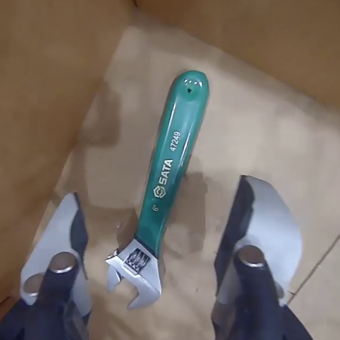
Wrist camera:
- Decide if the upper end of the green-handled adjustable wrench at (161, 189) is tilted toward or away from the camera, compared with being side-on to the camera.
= toward
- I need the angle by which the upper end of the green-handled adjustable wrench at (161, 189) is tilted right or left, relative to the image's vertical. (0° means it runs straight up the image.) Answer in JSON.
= {"direction": "right", "degrees": 17}
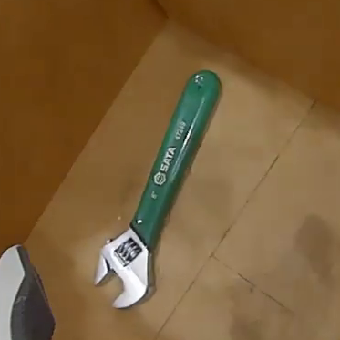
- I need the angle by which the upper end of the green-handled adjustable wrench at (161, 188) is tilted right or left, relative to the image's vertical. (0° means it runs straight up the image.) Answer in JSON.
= {"direction": "right", "degrees": 23}
